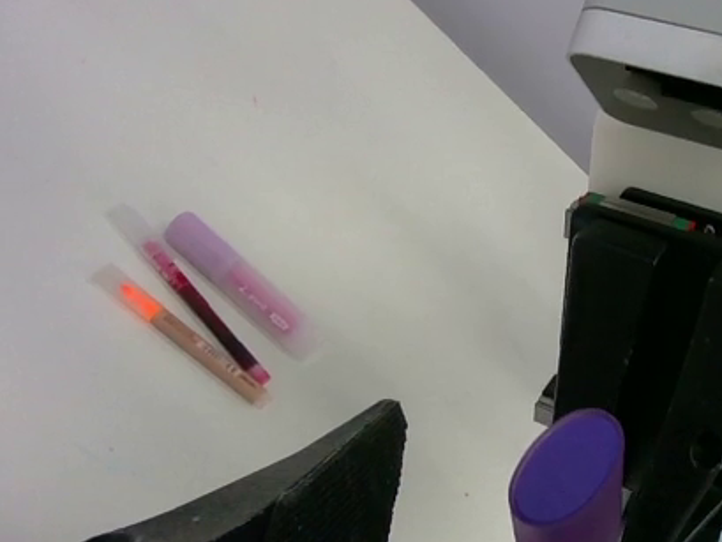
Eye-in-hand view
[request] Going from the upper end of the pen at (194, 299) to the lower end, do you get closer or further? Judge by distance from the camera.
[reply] closer
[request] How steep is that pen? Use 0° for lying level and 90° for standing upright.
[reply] 3°
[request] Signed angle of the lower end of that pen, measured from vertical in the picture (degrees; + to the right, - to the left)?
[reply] 40
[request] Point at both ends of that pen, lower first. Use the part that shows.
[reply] (264, 384) and (117, 206)
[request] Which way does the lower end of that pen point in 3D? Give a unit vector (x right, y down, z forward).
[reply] (0.60, 0.72, -0.33)
